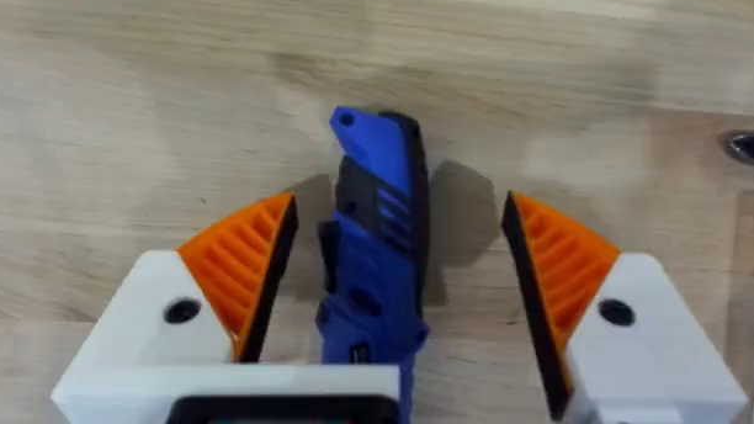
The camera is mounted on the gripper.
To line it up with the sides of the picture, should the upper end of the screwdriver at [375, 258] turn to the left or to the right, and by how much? Turn it to the left by 6°
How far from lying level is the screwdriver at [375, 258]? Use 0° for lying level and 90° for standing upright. 1°
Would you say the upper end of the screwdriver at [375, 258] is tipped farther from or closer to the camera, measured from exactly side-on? Closer to the camera
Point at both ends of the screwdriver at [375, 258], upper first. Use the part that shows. [391, 108] and [358, 422]
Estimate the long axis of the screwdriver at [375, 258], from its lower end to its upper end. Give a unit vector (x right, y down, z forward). x=0.10, y=-0.99, z=-0.11
